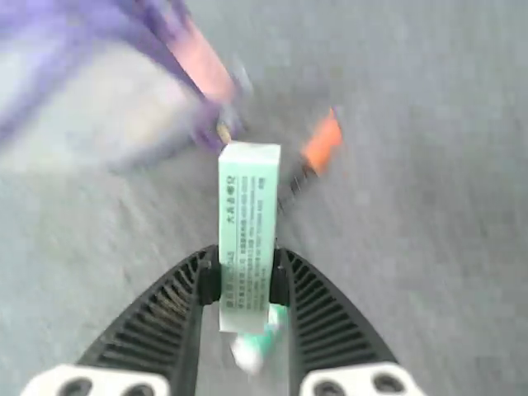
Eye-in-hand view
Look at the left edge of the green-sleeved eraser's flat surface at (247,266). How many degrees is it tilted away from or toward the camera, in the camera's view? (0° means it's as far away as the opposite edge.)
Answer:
Away from the camera by 7 degrees
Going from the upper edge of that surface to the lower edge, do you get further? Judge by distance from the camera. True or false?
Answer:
True
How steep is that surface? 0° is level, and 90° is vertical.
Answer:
39 degrees
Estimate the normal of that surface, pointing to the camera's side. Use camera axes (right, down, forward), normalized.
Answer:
x=-0.06, y=0.38, z=-0.92
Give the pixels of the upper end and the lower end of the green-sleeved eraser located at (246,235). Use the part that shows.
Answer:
(248,142) and (243,332)
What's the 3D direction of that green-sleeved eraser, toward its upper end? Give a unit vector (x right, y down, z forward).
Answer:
x=0.04, y=-0.91, z=-0.41
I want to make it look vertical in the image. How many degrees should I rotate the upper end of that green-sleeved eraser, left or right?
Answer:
Turn it left by 2 degrees
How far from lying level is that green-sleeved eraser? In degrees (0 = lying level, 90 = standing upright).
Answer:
39 degrees
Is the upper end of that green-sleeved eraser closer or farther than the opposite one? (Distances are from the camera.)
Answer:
Closer
